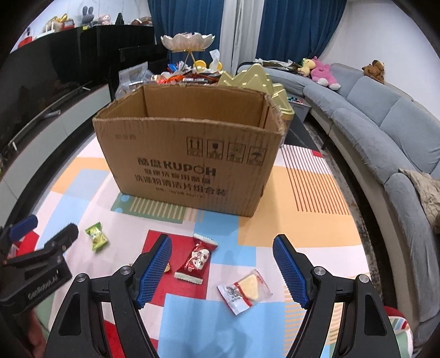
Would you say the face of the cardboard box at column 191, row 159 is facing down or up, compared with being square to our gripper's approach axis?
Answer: Down
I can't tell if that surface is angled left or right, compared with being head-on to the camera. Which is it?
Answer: Left
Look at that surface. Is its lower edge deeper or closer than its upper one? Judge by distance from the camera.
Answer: Deeper
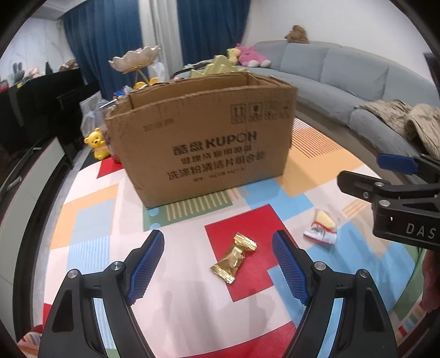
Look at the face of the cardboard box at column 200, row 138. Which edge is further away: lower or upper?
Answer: Lower
